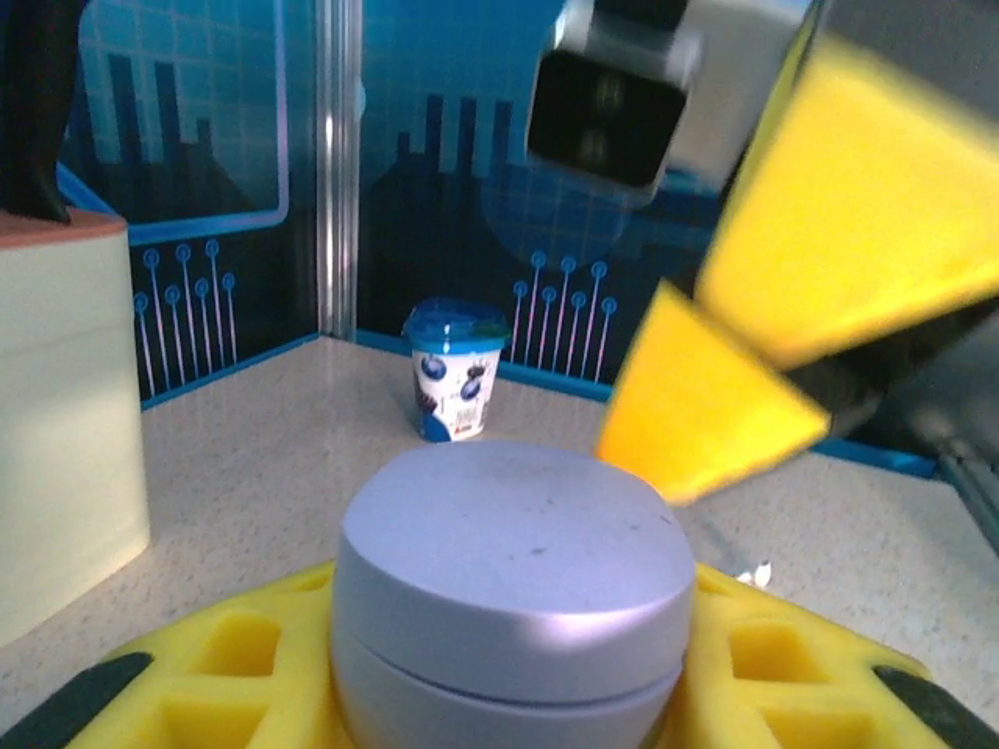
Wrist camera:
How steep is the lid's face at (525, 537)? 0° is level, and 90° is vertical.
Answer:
6 deg
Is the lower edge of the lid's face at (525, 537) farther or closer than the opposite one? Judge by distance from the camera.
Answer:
Closer
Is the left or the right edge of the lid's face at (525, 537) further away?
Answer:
Right
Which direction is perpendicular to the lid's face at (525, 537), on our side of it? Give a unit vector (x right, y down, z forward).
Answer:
[0.10, -0.96, -0.27]
